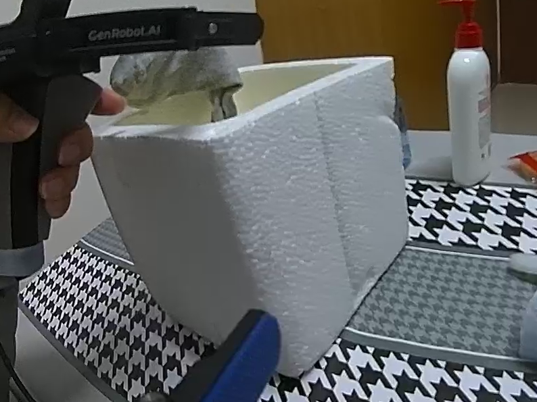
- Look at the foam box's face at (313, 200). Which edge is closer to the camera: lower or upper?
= upper
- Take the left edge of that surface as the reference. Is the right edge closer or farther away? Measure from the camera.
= farther away
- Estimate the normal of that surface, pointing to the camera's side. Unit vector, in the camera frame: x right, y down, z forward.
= (0.72, 0.12, -0.68)
